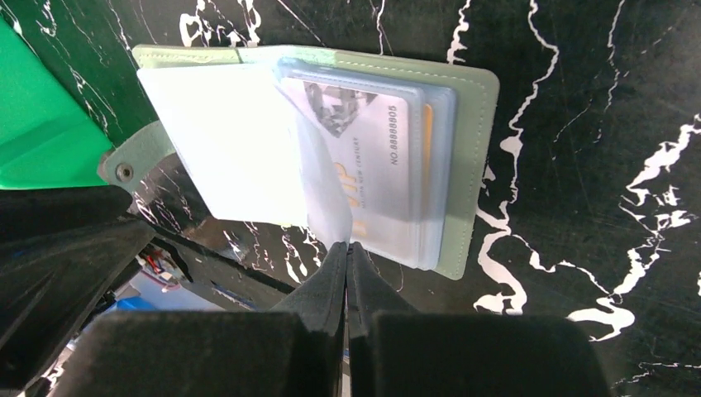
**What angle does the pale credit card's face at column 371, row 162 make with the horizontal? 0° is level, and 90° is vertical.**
8 degrees

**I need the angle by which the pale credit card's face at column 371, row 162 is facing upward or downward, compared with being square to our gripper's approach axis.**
6 degrees upward

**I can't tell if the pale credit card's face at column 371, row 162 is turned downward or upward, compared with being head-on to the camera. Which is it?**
downward

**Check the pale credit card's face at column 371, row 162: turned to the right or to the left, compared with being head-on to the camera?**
to the left

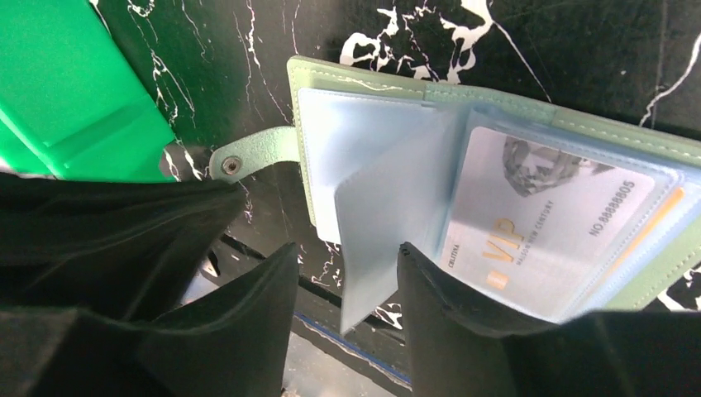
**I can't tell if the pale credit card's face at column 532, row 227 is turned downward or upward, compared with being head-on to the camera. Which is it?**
downward

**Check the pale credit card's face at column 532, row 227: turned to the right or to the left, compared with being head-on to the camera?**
to the left

